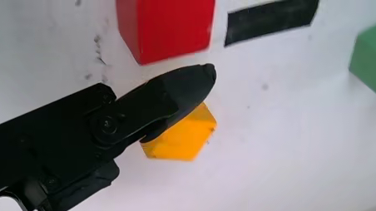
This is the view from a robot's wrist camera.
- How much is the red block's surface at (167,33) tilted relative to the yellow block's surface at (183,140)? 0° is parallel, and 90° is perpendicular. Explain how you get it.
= Normal (right, down, forward): [0.39, 0.64, -0.66]
Other normal: [0.40, 0.66, -0.64]
Result: 2°
